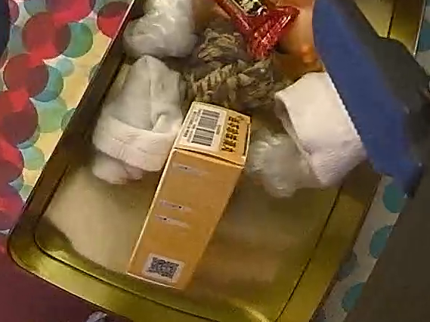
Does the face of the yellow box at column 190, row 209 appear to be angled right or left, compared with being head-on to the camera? Left
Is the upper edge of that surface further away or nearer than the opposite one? Nearer
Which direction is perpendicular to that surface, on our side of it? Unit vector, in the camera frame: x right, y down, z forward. x=-0.13, y=0.51, z=-0.85
